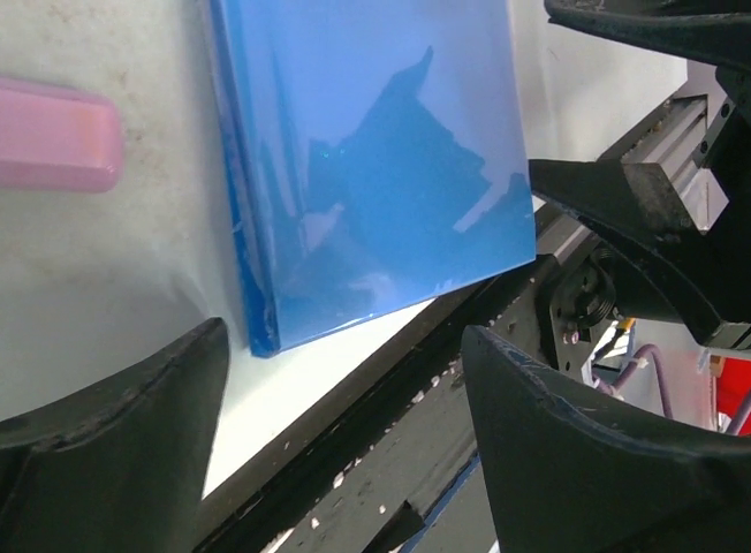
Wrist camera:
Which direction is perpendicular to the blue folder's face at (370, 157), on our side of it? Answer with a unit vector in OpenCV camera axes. (0.68, 0.04, -0.74)
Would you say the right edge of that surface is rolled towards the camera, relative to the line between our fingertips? No.
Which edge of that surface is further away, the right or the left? Right.
